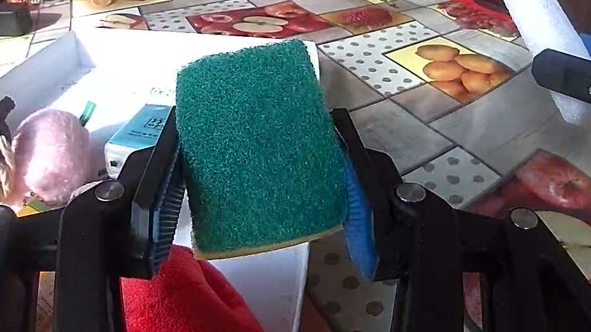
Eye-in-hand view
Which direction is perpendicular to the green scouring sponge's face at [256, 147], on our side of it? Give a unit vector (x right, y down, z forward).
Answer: x=0.01, y=-0.22, z=-0.98
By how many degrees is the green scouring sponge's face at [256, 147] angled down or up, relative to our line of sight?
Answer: Up by 15 deg.
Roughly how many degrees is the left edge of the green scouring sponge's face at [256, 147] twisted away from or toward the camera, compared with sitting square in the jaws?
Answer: Away by 6 deg.
